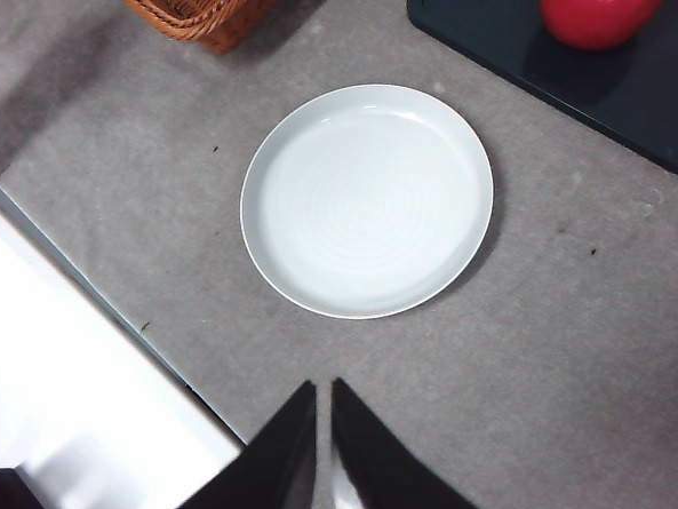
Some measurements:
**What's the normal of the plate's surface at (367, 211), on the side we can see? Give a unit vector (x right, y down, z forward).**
[-0.19, -0.31, -0.93]

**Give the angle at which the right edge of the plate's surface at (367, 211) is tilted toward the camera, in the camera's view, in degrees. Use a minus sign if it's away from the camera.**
8

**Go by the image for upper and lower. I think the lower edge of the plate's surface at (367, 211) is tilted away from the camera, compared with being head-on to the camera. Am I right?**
nope

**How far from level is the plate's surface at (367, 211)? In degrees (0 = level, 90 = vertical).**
0°

